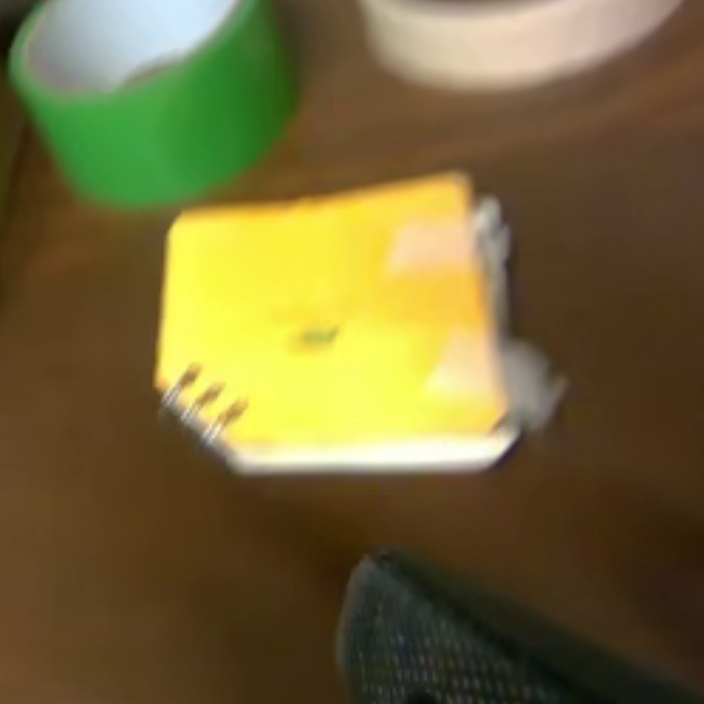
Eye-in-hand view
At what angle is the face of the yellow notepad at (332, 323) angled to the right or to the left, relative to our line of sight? To the left by 12°.
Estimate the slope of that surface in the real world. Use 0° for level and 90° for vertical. 3°.
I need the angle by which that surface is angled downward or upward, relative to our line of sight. Upward by 35°.
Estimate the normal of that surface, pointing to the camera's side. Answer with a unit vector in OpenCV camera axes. [-0.15, -0.54, -0.83]
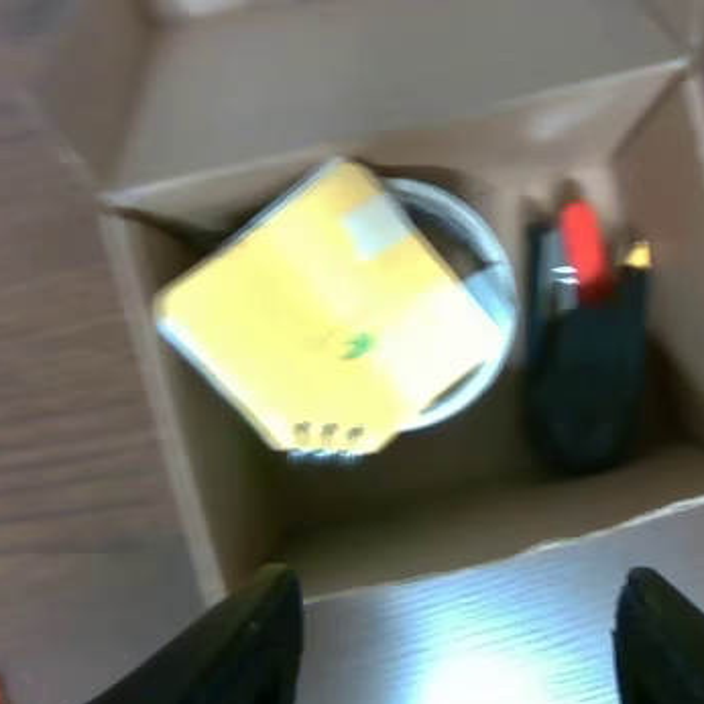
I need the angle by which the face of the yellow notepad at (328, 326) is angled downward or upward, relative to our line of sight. Upward by 4°.
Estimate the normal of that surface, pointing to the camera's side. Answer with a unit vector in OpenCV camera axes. [-0.14, -0.04, -0.99]
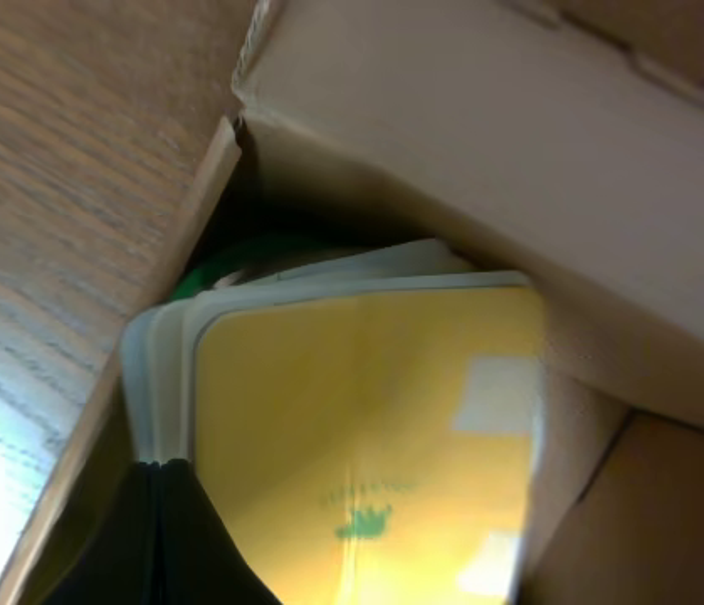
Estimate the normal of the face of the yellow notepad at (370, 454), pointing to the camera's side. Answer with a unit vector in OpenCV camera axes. [0.45, 0.07, -0.89]
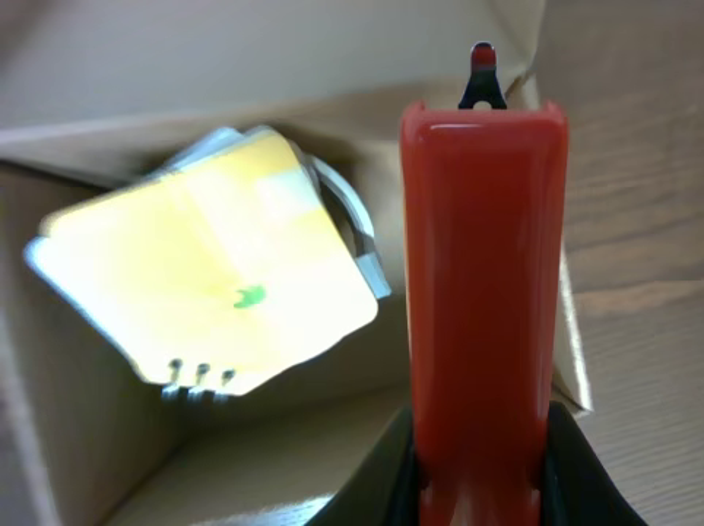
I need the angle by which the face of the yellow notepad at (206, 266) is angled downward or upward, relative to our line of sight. Downward by 1°.
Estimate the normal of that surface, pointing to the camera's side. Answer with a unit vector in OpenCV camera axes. [0.07, 0.01, -1.00]
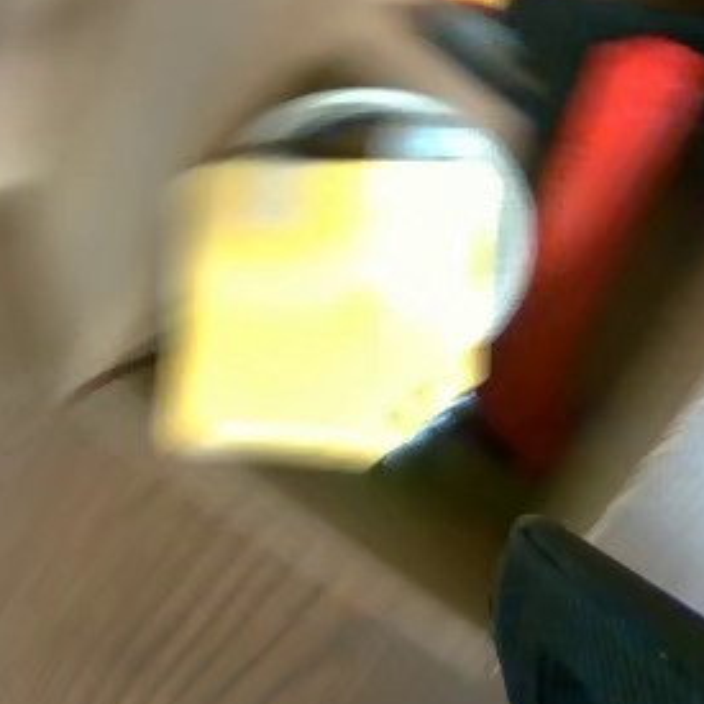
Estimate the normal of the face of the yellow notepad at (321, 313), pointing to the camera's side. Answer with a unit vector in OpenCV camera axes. [-0.27, 0.16, -0.95]
